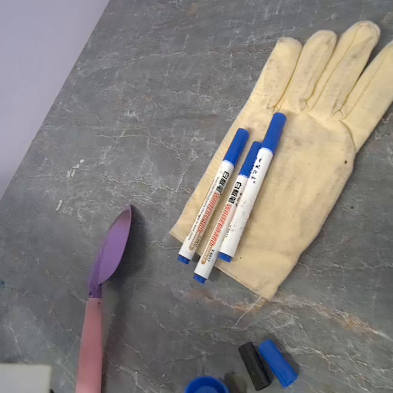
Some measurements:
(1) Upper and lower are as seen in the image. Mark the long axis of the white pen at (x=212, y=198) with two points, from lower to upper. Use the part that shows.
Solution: (x=182, y=262) and (x=245, y=129)
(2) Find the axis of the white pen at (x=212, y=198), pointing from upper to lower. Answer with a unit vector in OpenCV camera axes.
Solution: [-0.45, 0.87, -0.19]
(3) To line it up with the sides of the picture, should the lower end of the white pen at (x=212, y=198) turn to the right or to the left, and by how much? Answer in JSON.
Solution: {"turn": "right", "degrees": 25}
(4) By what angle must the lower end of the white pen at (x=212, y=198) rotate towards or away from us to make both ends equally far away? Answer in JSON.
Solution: {"turn": "away", "degrees": 13}
